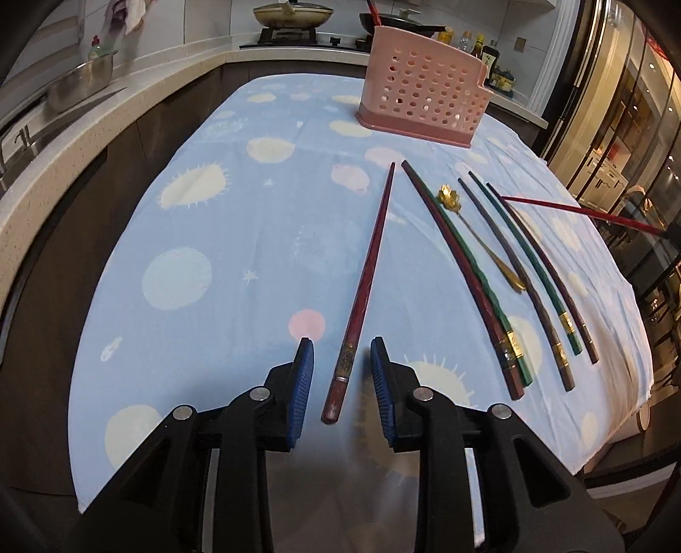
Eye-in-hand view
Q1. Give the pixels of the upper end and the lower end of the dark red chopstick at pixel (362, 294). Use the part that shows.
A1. (393, 163) and (327, 424)

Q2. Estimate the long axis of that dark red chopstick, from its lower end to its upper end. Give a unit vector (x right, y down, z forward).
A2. [0.25, -0.76, 0.60]

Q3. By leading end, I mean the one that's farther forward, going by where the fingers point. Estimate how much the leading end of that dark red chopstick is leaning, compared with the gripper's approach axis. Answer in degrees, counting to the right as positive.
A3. 18

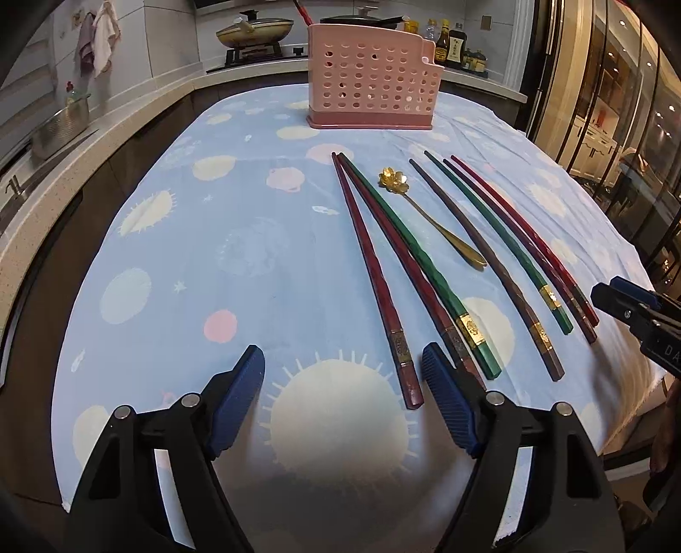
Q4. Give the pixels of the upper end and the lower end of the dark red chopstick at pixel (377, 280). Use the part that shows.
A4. (332, 153) and (417, 408)

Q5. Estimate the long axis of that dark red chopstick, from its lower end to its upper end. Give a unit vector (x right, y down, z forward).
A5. [-0.18, -0.78, 0.60]

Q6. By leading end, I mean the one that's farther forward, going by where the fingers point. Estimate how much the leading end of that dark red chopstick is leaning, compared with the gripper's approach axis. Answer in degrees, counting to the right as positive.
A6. -13

